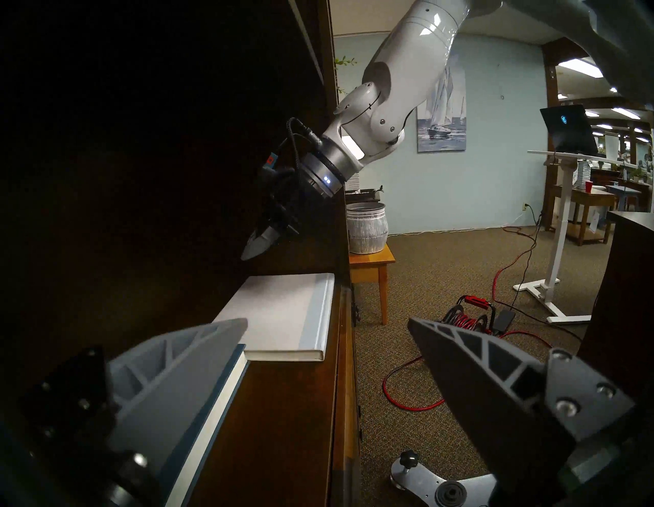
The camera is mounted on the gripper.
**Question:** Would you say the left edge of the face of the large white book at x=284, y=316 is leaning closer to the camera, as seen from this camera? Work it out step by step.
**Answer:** Normal (right, down, forward): (-0.09, -0.93, -0.35)
Result: No.

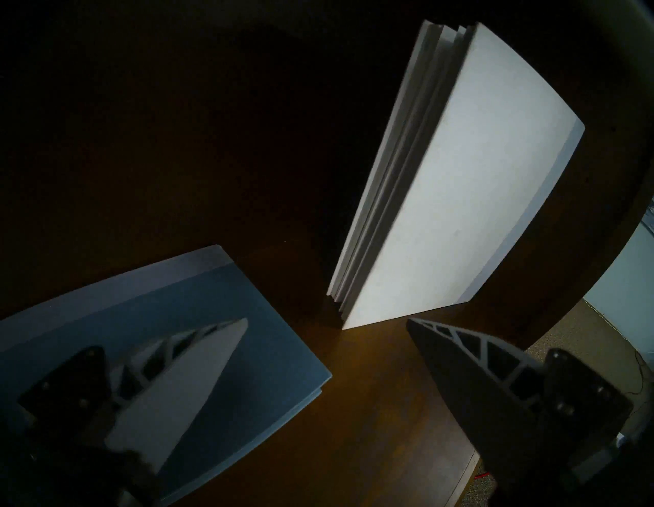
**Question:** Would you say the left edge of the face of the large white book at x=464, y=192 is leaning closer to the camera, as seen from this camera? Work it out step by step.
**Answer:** Normal (right, down, forward): (0.36, 0.65, -0.67)
Result: Yes.

